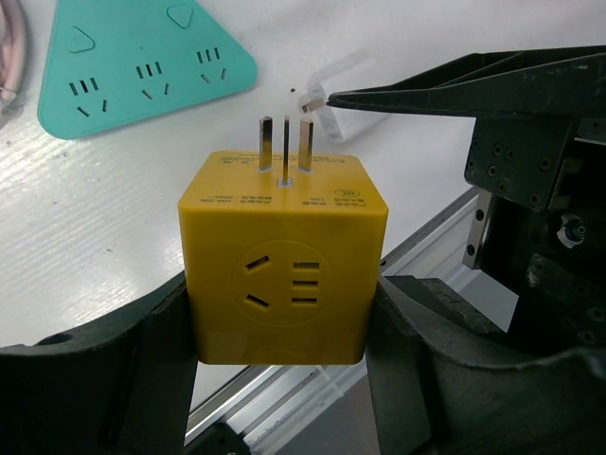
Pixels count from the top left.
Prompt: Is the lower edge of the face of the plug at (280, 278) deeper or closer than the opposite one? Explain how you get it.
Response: Normal (right, down, forward): x=0.04, y=0.45, z=-0.89
Result: deeper

